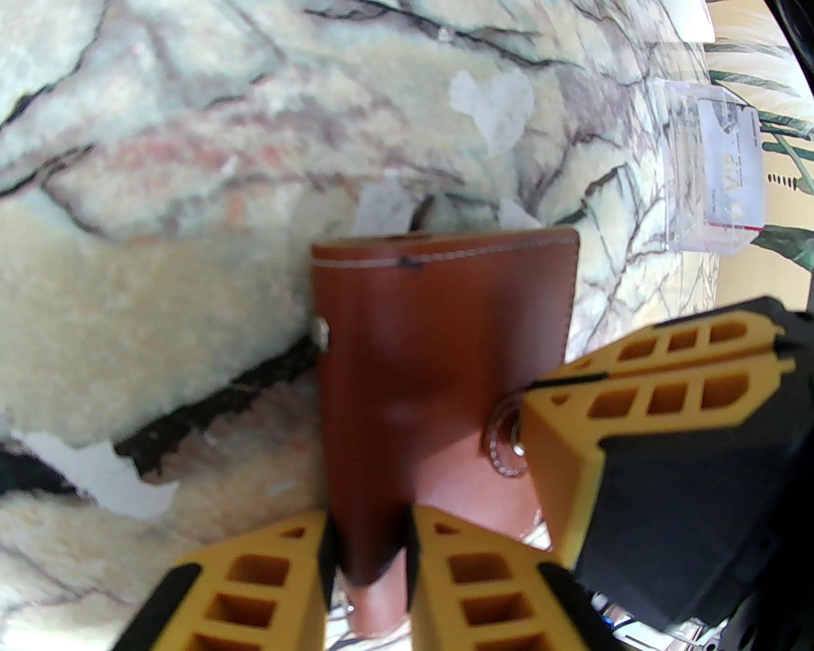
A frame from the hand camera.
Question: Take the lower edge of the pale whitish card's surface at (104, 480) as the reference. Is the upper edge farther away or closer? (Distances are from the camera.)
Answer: closer

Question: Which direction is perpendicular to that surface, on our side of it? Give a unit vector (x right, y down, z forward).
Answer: x=0.64, y=0.22, z=-0.73

